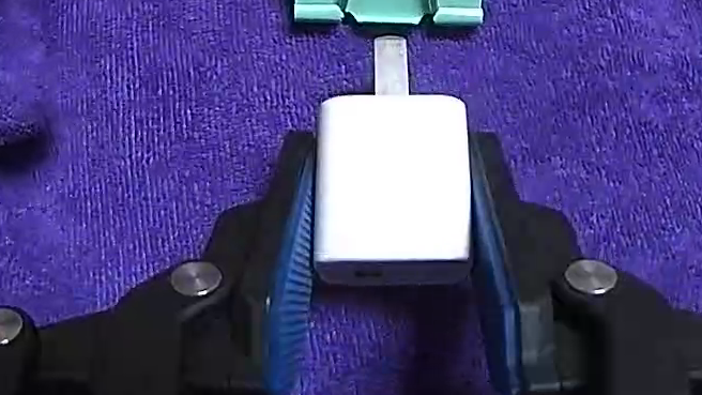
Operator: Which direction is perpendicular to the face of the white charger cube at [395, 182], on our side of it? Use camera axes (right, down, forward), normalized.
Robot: [0.03, -0.20, -0.98]
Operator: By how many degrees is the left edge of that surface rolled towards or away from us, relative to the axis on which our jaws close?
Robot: towards by 4 degrees
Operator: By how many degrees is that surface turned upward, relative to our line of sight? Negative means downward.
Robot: 13
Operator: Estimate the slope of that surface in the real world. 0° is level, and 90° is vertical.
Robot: 3 degrees
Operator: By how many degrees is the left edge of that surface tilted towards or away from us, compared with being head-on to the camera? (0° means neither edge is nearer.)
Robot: towards by 5 degrees
